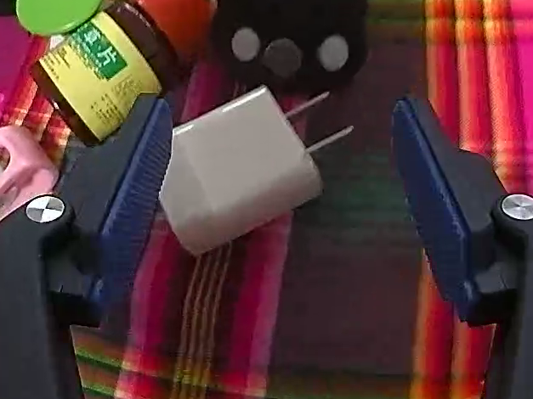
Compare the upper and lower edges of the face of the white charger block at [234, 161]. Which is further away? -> The upper edge.
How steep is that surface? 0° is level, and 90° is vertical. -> 2°.
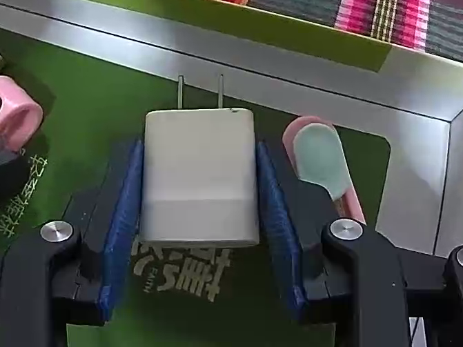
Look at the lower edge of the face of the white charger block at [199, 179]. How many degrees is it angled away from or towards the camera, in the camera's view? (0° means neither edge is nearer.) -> 12° towards the camera.
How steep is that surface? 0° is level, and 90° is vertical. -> 3°.
